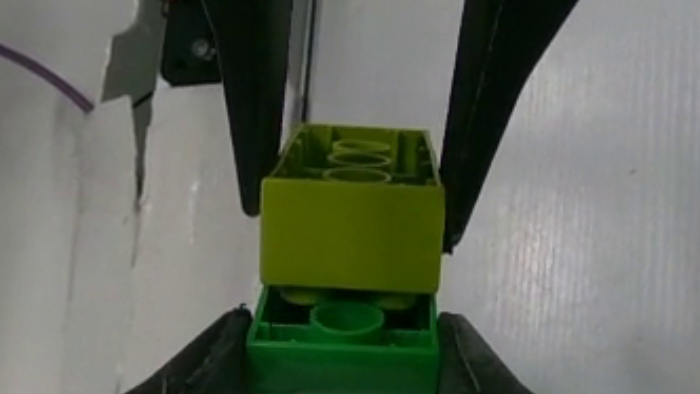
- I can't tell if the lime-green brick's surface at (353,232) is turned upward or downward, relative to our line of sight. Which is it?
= down
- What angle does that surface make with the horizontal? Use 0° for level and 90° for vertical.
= 34°
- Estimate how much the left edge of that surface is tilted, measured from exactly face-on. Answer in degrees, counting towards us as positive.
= -2
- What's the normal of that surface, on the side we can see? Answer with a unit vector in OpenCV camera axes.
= (-0.05, 0.17, -0.98)
